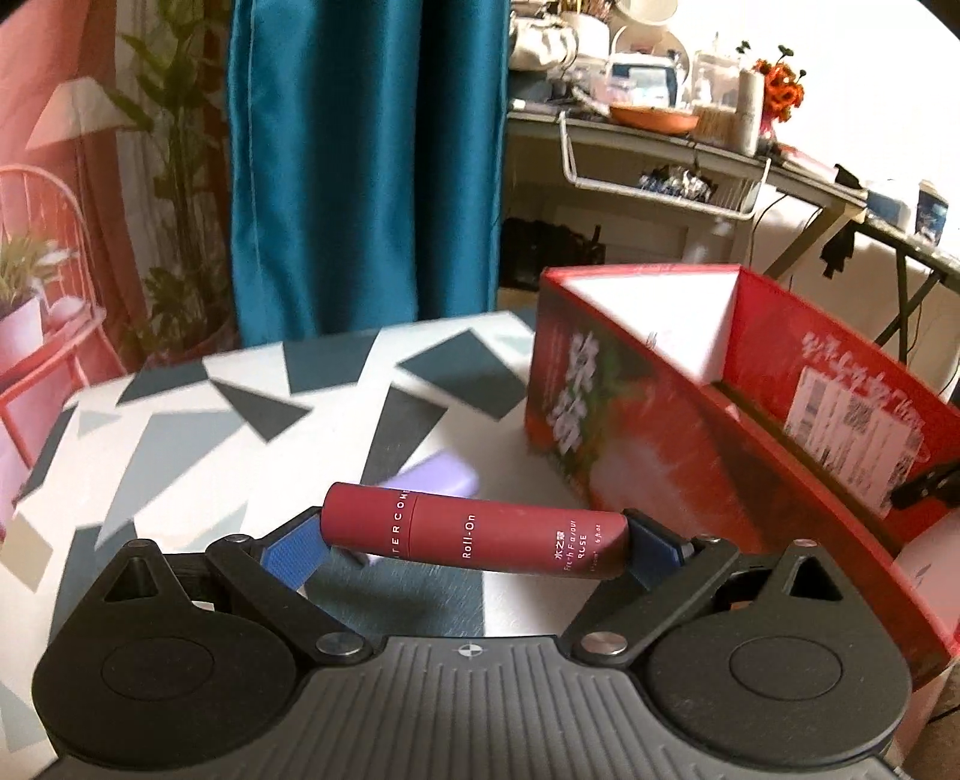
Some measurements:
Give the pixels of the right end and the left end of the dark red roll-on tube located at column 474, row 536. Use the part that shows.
column 630, row 549 and column 319, row 512

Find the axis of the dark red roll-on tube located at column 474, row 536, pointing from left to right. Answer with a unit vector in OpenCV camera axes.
(0.99, 0.10, -0.06)

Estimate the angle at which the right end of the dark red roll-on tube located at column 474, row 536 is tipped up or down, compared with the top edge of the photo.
7° down

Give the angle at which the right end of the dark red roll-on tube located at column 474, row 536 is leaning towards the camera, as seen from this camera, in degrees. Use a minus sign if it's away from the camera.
2

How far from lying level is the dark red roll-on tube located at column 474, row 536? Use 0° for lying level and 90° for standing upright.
0°

